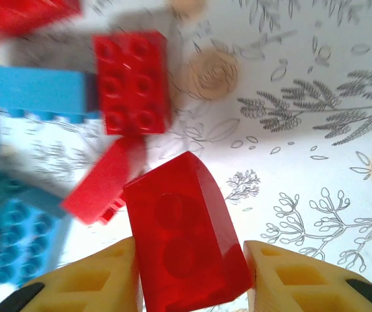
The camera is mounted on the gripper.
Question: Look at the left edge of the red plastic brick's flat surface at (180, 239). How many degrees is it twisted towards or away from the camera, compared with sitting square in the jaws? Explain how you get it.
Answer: Normal (right, down, forward): x=-0.27, y=-0.24, z=-0.93
Line between the fingertips: x=1.00, y=-0.02, z=-0.02
Result: Away by 15°.

